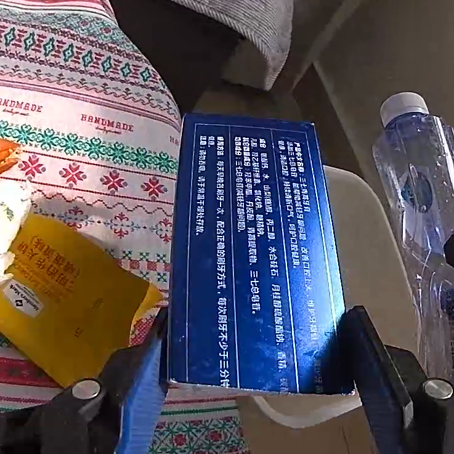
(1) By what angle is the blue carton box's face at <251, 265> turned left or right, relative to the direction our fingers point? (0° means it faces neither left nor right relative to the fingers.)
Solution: 11° right.
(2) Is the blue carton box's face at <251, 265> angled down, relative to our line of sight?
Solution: No.
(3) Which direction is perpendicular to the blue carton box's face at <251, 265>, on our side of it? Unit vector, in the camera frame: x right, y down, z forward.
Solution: x=0.07, y=-0.41, z=-0.91
